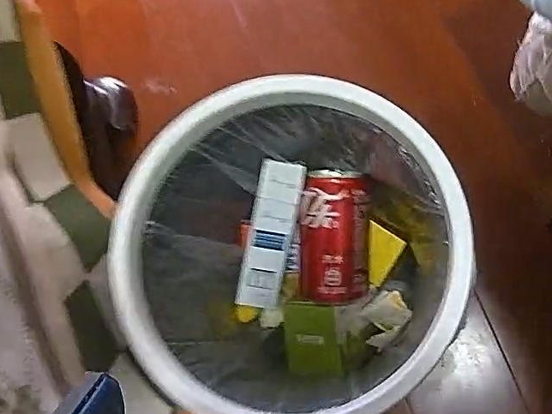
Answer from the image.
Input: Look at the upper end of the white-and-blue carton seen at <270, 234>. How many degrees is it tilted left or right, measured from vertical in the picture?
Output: 11° right.
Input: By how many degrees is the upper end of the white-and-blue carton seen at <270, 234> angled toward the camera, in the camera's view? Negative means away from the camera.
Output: 17
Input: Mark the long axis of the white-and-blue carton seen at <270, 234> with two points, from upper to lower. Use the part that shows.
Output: <285, 160> and <256, 309>
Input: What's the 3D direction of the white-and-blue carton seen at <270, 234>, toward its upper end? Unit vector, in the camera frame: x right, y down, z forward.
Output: x=0.19, y=-0.95, z=-0.24
